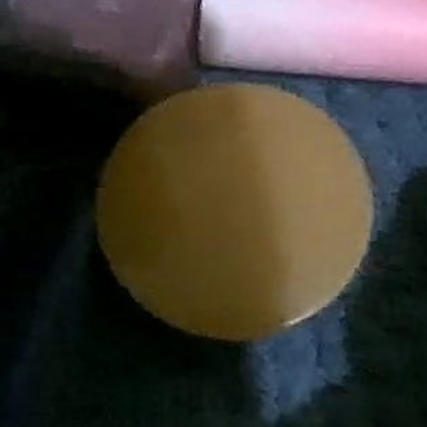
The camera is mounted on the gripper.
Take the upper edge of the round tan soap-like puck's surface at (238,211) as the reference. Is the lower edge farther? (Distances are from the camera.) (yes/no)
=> no
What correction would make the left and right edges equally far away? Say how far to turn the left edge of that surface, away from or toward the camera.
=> turn it 1° toward the camera
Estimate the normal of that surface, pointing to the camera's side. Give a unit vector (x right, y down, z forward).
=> [-0.04, -0.28, -0.96]
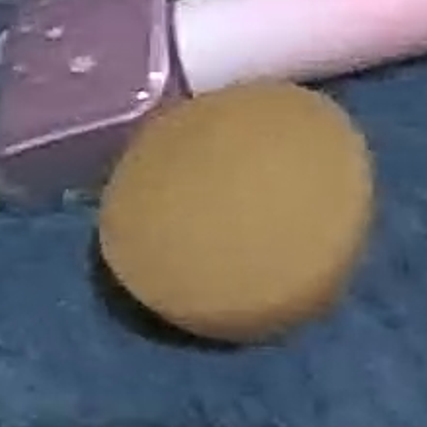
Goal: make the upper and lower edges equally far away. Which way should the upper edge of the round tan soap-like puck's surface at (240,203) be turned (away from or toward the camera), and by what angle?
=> turn it 37° toward the camera
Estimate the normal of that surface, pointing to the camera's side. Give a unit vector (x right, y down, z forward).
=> [-0.35, -0.55, -0.75]
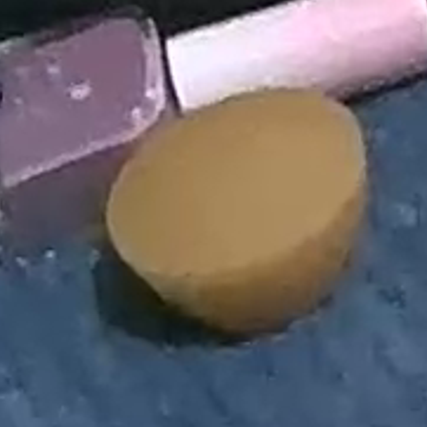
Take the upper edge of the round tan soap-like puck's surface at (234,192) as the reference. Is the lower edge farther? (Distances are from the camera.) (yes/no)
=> no
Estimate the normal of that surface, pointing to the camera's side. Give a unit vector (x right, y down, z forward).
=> [-0.36, -0.71, -0.61]
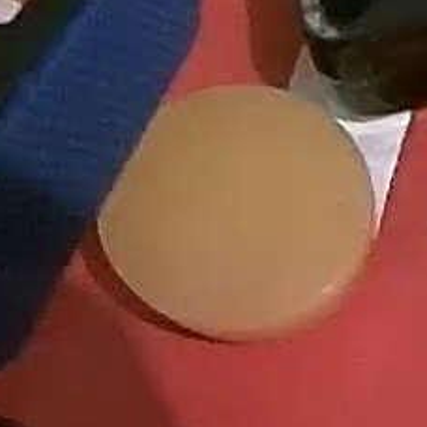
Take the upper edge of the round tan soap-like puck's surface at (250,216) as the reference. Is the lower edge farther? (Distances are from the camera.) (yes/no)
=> no
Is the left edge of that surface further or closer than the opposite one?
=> further
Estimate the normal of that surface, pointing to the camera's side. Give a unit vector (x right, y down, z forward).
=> [-0.28, -0.37, -0.89]
